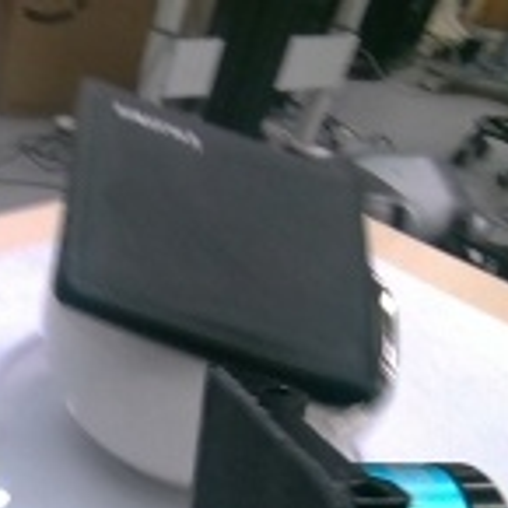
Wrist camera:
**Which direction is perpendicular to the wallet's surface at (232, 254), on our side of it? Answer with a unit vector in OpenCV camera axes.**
[0.55, -0.55, -0.63]

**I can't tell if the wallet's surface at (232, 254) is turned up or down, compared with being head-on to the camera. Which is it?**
up

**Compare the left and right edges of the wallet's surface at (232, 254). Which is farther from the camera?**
right

